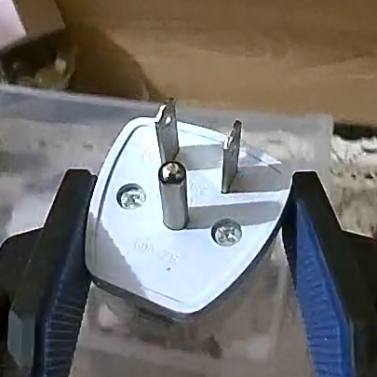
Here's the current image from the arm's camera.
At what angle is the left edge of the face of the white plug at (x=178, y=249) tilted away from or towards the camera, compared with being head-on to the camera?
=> away from the camera by 10°
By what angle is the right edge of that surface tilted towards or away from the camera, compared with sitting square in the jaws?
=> towards the camera by 9°
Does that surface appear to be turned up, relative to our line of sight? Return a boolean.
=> true
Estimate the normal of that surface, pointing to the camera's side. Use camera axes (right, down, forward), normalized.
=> (-0.15, -0.48, -0.86)
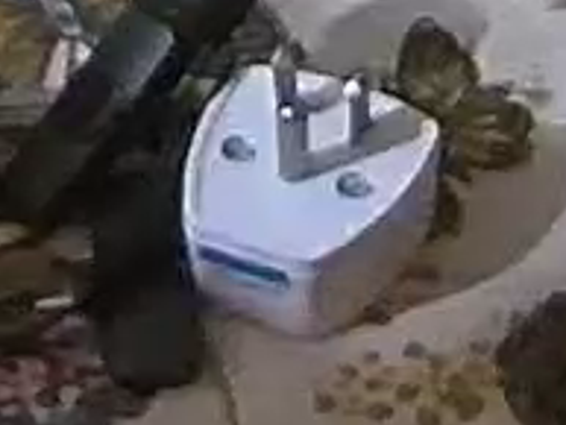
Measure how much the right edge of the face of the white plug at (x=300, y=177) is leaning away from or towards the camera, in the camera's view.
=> towards the camera by 3°
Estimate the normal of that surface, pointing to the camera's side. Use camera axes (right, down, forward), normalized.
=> (-0.06, -0.50, -0.87)
